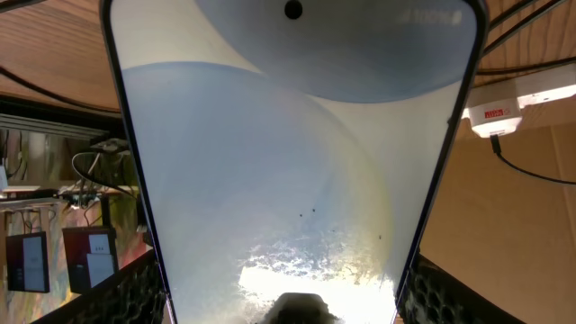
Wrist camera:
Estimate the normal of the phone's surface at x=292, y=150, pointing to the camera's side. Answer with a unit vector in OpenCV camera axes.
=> (-0.02, 0.42, -0.91)
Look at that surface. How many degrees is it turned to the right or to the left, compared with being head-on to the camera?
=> 0 degrees
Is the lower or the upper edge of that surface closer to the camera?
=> the upper edge
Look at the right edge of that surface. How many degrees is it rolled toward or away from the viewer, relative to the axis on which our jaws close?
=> 1 degree toward the viewer
